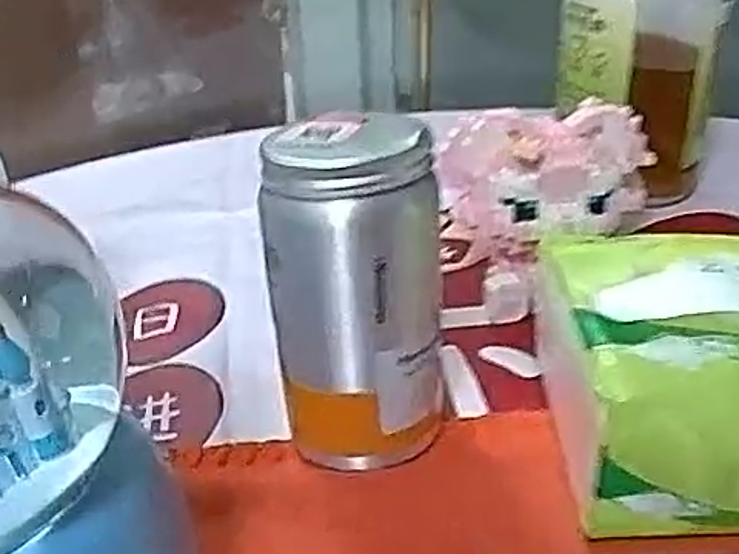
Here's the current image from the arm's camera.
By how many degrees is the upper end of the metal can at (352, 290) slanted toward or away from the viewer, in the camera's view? 25 degrees toward
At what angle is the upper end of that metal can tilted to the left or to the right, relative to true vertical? 0 degrees
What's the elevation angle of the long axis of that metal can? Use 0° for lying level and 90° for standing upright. 81 degrees
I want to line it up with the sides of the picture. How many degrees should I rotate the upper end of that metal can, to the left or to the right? turn it 5 degrees right
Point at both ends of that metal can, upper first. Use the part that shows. (338, 114) and (369, 468)
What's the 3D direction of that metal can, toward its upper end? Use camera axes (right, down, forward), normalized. x=-0.08, y=-0.91, z=-0.40
